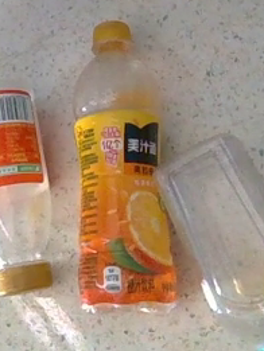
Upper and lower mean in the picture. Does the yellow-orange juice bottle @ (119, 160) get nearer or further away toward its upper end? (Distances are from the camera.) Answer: further away
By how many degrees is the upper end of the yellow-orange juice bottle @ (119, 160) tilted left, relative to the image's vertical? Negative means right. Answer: 4
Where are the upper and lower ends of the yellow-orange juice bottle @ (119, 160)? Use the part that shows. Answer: (108, 22) and (131, 312)
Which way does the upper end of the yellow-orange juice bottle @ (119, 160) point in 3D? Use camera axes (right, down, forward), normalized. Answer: [-0.07, -0.95, 0.30]
